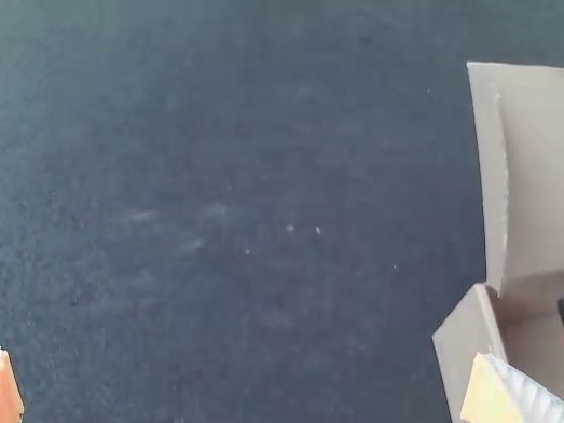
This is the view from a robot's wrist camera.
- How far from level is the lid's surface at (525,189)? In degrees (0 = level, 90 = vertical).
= 35°
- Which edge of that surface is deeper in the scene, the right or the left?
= Right
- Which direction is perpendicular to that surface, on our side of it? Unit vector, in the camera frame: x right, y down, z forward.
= (0.16, 0.05, -0.99)
